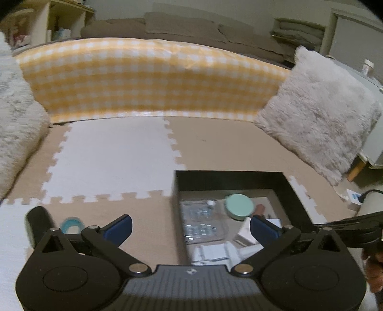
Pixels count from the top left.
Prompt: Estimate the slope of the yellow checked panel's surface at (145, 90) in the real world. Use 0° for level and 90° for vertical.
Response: 76°

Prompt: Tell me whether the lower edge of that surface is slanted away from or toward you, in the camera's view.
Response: away

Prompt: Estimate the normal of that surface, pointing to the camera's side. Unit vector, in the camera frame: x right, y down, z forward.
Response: x=0.20, y=0.80, z=-0.57

